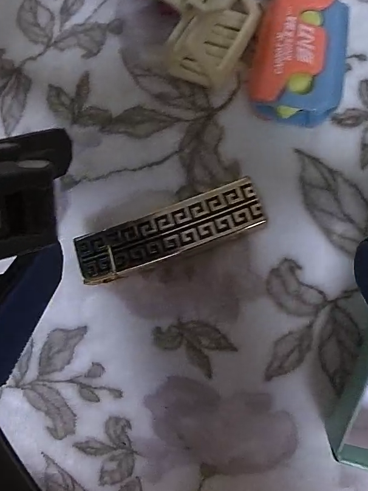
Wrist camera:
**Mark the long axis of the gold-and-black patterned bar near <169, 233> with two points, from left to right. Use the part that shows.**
<77, 267> and <259, 195>

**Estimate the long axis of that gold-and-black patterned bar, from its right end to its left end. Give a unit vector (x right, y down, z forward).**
x=-0.92, y=0.37, z=0.14

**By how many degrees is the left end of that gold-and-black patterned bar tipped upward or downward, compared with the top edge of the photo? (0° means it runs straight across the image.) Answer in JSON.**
{"direction": "down", "degrees": 22}

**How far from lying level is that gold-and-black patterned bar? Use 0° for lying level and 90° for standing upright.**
1°

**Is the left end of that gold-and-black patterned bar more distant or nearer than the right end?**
more distant

